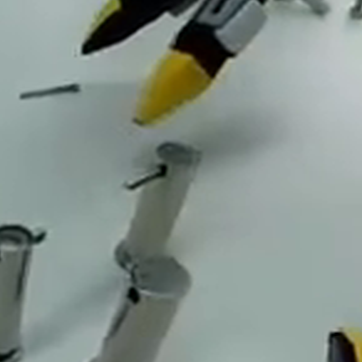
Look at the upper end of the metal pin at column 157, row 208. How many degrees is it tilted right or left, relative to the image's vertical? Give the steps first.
Ends: upper column 183, row 145; lower column 130, row 271
Result: right by 23 degrees
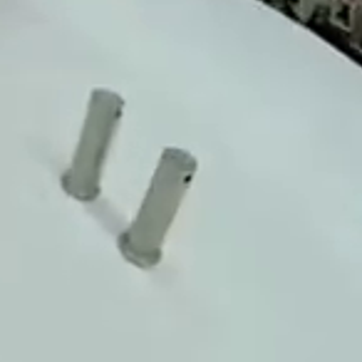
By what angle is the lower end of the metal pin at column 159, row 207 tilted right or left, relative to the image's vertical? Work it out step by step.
Ends: lower column 133, row 262; upper column 183, row 151
Result: left by 24 degrees
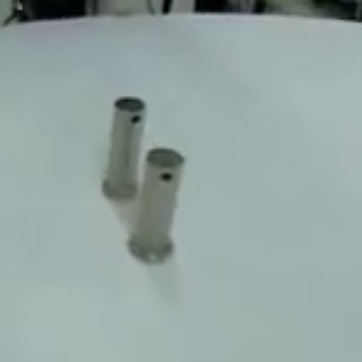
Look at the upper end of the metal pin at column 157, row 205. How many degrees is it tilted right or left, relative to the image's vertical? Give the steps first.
Ends: upper column 168, row 149; lower column 146, row 261
Result: right by 11 degrees
